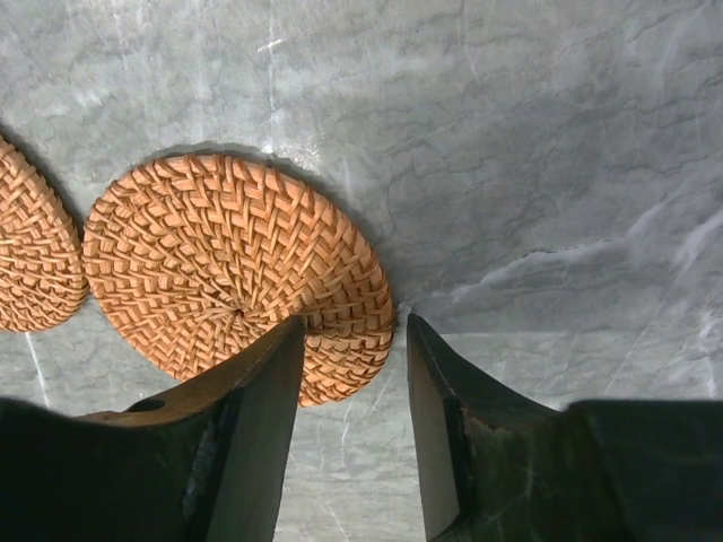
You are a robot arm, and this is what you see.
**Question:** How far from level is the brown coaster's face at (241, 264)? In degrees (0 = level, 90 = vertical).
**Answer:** 2 degrees.

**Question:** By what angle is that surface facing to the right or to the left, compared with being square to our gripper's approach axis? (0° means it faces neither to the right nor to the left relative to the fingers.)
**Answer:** Left by 8 degrees.

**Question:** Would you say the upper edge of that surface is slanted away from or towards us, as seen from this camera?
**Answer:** Towards.

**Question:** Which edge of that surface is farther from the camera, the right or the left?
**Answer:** Left.

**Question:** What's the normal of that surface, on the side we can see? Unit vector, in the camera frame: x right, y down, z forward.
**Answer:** [-0.16, 0.56, -0.81]

